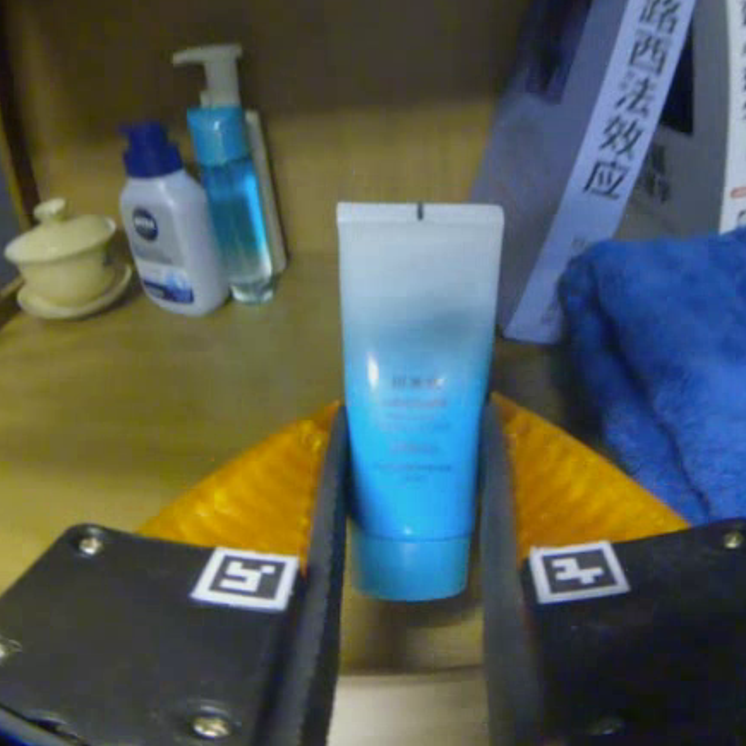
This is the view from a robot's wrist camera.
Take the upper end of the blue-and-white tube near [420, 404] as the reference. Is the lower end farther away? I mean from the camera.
yes
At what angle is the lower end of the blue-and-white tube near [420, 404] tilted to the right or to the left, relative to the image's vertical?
left by 2 degrees
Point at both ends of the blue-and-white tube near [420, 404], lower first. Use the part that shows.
[411, 602] and [428, 202]
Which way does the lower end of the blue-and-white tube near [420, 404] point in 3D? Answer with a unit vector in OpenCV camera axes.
[-0.03, 0.97, 0.24]
